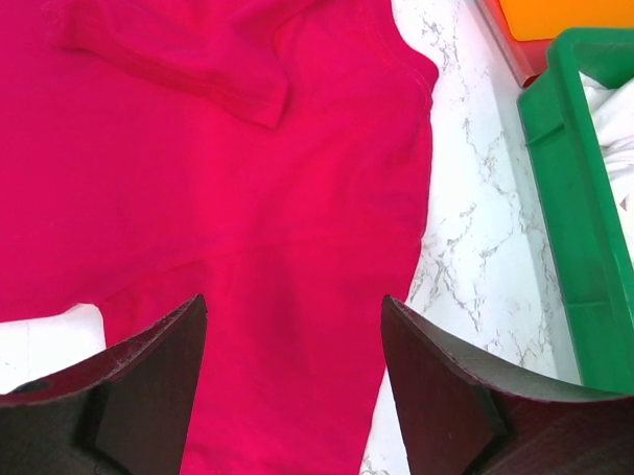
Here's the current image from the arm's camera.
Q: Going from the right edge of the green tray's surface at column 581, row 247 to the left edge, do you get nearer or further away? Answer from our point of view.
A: further away
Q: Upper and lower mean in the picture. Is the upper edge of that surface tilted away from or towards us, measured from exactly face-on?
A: towards
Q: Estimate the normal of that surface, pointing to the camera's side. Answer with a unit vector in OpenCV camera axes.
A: [-0.99, 0.12, -0.06]
